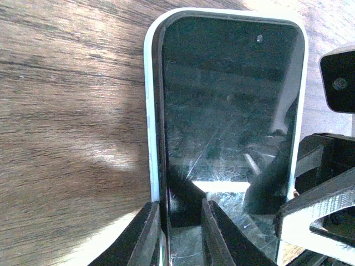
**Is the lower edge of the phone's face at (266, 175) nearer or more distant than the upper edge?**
More distant

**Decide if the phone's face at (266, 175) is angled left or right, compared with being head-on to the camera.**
Right

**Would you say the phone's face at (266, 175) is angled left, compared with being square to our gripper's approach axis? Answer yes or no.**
No

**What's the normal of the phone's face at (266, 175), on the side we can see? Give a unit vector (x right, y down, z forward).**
x=0.29, y=0.18, z=-0.94

